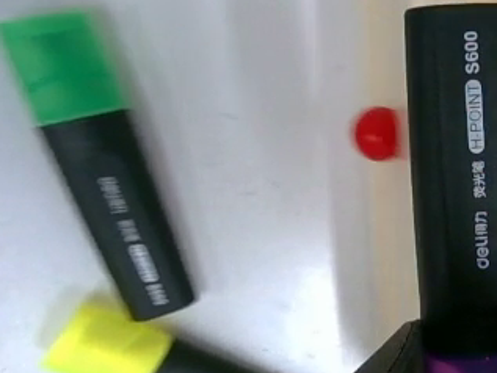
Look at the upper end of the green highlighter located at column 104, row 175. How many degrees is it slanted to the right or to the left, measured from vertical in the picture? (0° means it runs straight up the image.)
22° left
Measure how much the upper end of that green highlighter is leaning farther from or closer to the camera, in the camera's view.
5° closer
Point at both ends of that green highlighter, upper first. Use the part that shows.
column 39, row 15 and column 161, row 315
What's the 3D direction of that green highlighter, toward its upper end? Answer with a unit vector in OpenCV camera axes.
(-0.28, -0.95, -0.14)
